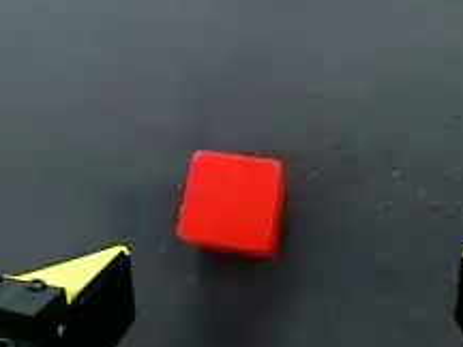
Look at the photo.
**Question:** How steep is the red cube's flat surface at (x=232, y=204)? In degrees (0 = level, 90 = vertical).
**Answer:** 1°.

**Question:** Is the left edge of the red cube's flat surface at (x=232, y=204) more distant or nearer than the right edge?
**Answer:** More distant.

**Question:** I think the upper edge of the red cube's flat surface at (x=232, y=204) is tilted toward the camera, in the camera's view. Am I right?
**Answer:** No.

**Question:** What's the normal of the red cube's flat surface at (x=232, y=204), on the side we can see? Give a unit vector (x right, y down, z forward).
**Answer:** [-0.17, -0.27, -0.95]

